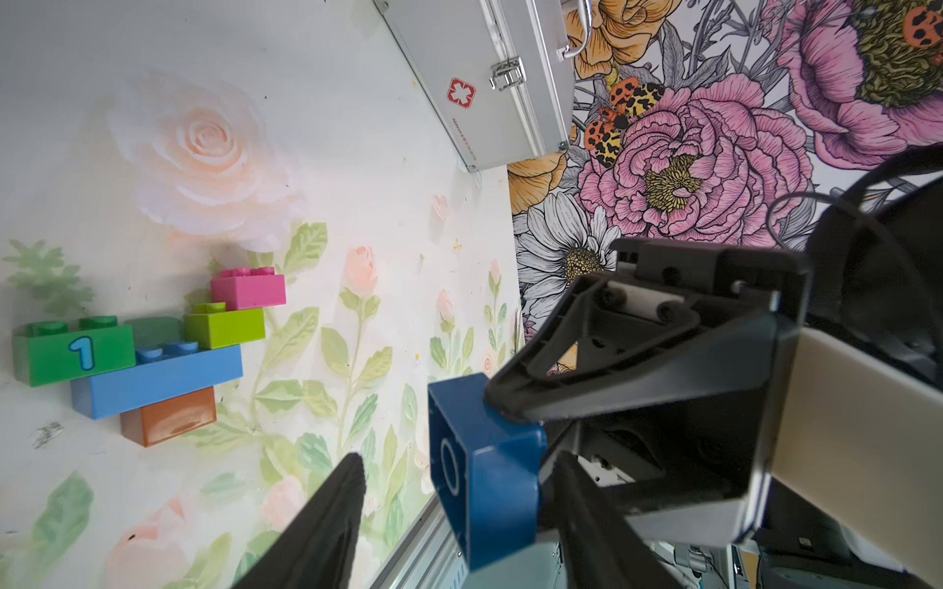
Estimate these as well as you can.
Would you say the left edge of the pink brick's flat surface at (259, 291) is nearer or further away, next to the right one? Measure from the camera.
nearer
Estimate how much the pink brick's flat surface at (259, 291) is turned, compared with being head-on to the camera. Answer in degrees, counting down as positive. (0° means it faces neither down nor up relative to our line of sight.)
-4
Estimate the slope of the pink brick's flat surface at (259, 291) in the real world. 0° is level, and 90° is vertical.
1 degree
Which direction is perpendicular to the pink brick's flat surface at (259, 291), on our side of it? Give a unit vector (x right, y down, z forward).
(0.88, -0.06, -0.46)
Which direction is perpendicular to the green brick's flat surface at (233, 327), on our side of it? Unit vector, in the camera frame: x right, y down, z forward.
(0.89, -0.02, -0.45)
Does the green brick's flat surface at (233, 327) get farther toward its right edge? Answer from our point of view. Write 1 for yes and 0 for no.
1
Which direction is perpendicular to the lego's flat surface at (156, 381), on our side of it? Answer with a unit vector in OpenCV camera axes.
(0.88, -0.02, -0.47)
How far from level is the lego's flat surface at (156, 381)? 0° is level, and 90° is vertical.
1 degree
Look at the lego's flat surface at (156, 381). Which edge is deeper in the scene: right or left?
right
